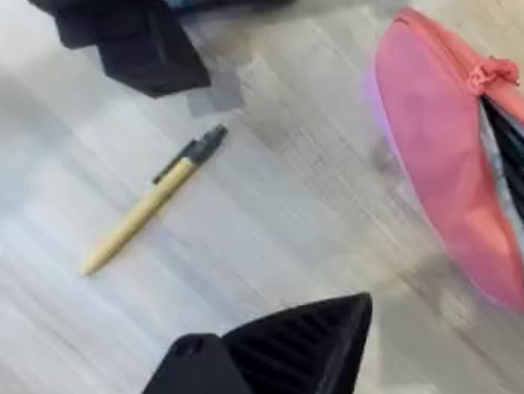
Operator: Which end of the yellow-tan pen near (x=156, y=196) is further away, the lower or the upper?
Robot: lower
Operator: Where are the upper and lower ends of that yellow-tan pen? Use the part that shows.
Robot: (x=222, y=125) and (x=84, y=275)
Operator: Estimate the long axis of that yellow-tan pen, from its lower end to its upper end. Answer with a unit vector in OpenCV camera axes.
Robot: (0.64, -0.75, -0.15)
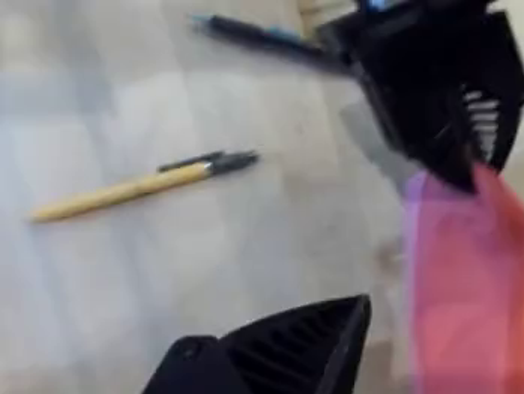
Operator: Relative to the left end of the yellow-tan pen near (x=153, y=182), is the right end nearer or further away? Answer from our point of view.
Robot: nearer
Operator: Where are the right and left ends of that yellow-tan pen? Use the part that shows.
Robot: (x=256, y=152) and (x=32, y=219)
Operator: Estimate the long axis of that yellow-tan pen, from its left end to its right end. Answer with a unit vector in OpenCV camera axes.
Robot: (0.93, -0.34, -0.11)
